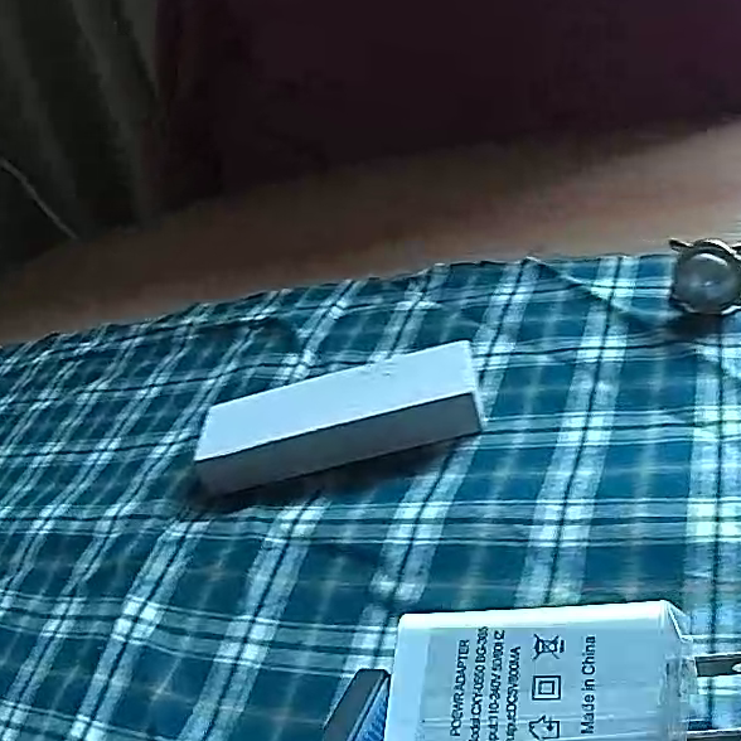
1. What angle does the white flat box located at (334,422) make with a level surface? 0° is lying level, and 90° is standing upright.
1 degree
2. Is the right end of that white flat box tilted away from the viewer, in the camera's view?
No
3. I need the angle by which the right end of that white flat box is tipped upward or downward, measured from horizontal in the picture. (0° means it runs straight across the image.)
Up by 16 degrees
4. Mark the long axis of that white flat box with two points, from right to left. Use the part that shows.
(479,382) and (191,466)
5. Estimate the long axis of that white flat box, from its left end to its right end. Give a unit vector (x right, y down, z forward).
x=0.95, y=-0.26, z=-0.15
